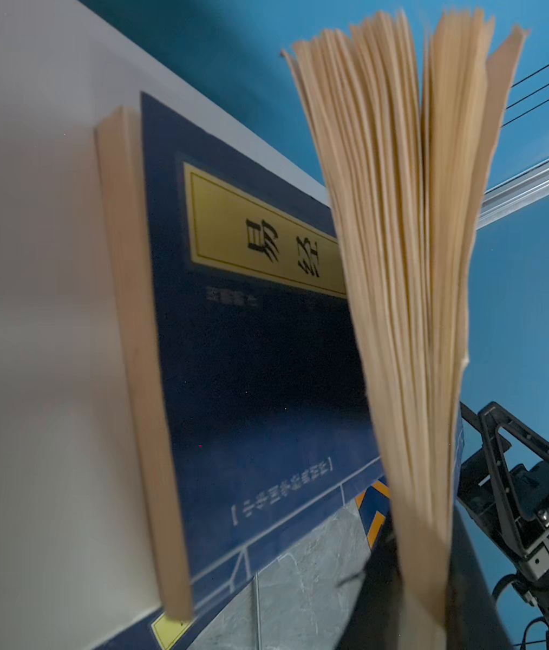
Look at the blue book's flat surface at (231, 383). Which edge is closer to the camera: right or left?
left
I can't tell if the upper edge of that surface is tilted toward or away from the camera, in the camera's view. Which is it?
away
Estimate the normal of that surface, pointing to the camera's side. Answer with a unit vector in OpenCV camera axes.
[0.68, -0.29, -0.67]
